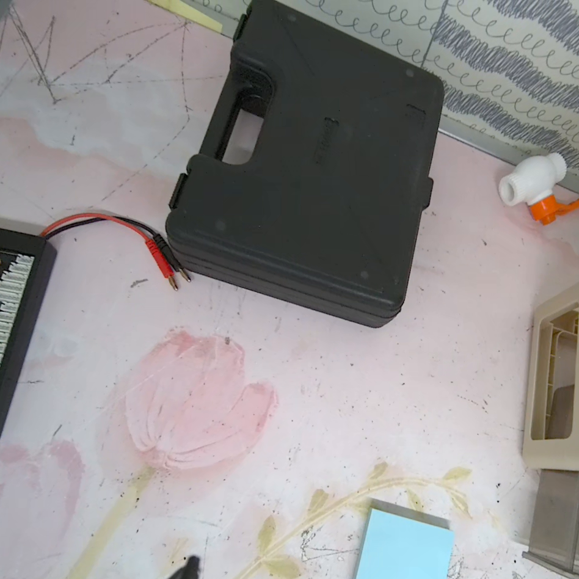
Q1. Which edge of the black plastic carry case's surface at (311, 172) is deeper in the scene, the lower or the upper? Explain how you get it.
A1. Normal (right, down, forward): [0.05, -0.36, -0.93]
Result: Upper.

